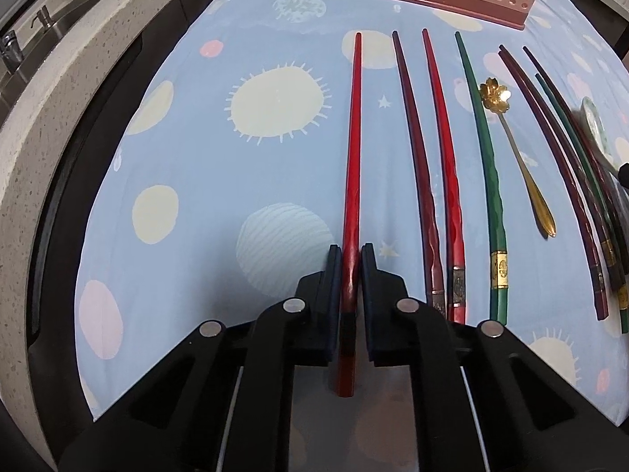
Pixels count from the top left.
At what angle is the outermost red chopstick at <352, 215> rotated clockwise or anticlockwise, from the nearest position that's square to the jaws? 3° clockwise
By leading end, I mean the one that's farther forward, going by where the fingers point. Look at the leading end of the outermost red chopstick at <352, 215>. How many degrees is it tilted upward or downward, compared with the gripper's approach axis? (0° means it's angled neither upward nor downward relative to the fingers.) 47° upward
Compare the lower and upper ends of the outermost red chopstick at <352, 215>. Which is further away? the upper end
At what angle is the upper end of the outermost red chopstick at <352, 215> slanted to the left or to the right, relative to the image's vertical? 2° to the right
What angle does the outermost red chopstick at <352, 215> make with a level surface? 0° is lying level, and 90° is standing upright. 1°
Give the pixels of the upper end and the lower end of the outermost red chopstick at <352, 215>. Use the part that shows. <358, 32> and <345, 397>
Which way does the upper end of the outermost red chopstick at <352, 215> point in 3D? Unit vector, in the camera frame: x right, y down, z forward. x=0.09, y=-0.96, z=0.27
